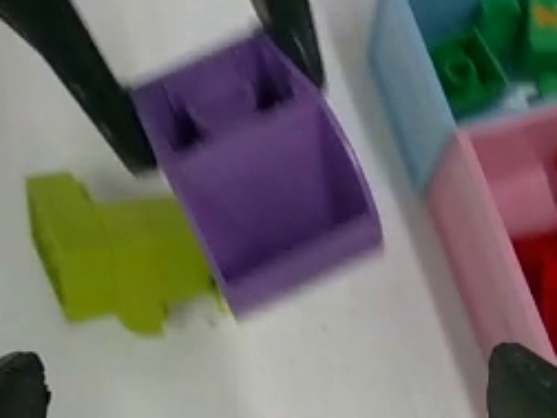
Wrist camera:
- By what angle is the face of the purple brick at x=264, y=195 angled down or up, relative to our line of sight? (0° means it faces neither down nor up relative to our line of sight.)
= Down by 11 degrees.
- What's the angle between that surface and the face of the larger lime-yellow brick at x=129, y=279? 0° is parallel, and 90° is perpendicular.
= 20 degrees.
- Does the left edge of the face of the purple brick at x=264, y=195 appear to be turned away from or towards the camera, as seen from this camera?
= Towards.
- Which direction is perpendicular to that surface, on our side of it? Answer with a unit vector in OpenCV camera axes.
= [0.28, 0.21, -0.94]
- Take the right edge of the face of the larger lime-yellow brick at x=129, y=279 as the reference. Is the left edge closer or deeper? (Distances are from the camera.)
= Closer.
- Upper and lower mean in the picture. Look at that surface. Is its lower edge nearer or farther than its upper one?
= Farther.
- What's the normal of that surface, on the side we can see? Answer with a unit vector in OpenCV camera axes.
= [0.40, 0.49, -0.78]
